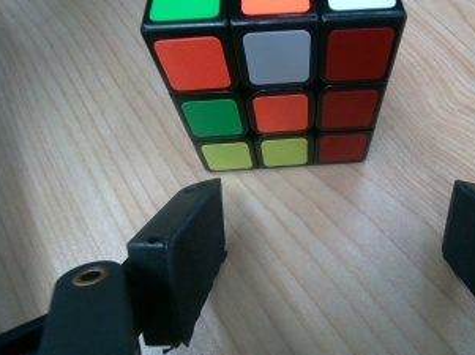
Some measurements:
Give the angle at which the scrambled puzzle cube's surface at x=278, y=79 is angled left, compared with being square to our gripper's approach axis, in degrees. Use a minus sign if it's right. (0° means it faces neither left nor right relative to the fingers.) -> -6
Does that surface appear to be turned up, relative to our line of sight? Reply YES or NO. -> NO
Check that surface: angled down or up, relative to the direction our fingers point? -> down
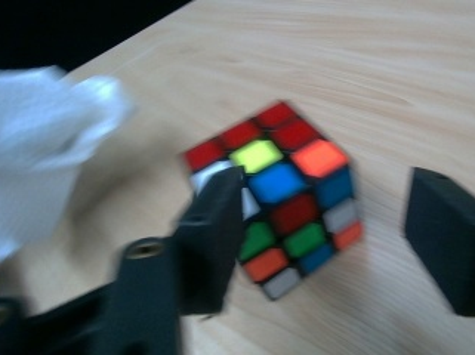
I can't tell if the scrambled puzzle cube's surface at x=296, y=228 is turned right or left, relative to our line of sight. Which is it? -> right
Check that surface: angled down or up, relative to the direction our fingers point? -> down
